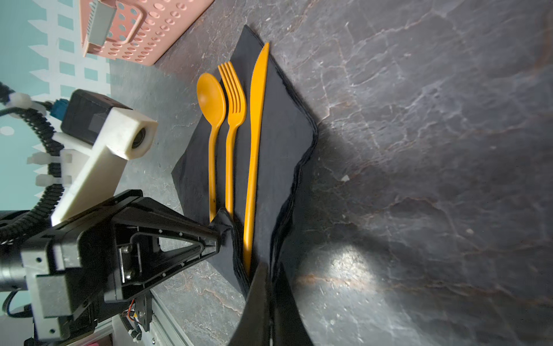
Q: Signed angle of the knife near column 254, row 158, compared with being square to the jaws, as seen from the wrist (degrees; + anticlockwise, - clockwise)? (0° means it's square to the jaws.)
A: -5
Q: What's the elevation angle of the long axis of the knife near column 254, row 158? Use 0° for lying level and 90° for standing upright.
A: 1°
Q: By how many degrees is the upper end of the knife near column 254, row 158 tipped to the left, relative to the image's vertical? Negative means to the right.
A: -4
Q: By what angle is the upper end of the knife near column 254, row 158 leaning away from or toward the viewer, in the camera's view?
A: Toward by 4°
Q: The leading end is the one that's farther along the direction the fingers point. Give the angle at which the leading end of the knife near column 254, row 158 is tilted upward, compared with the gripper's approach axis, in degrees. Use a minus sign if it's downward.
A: 68
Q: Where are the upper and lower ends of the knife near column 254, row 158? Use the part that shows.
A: column 261, row 42 and column 246, row 271
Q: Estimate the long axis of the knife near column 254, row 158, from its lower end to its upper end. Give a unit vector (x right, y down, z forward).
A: (0.08, -0.99, -0.11)
